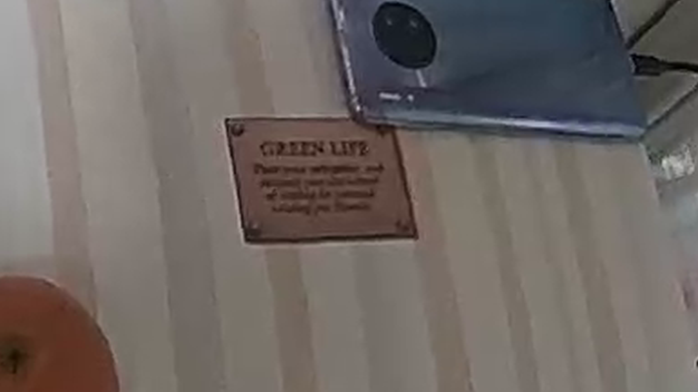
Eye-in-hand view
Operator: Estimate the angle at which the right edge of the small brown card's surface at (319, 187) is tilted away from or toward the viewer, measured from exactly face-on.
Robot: 25 deg away
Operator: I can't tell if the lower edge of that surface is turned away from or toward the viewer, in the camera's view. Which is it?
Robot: toward
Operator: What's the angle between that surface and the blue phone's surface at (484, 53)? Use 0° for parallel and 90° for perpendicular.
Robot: 1 deg
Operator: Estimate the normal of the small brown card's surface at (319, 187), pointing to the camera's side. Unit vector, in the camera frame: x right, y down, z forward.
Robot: (0.41, -0.39, -0.82)
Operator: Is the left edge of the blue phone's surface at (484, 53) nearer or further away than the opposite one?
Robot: nearer
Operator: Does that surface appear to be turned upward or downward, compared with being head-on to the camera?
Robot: up
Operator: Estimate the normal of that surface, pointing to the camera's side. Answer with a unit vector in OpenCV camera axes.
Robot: (0.43, -0.38, -0.82)
